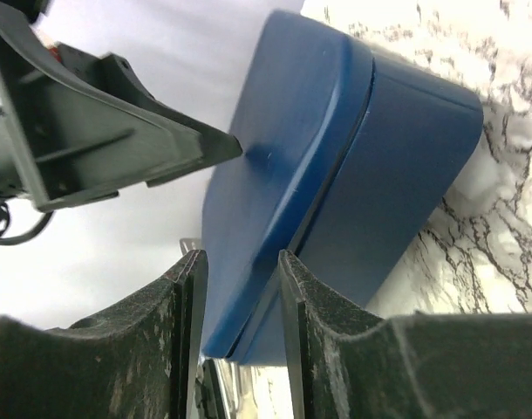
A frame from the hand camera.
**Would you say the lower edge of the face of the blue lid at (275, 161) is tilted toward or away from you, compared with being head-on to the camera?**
toward

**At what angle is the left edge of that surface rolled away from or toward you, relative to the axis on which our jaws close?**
away by 65°

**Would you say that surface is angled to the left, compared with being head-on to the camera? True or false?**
true

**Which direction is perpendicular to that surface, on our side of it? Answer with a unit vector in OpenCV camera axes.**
[-0.90, -0.25, -0.35]

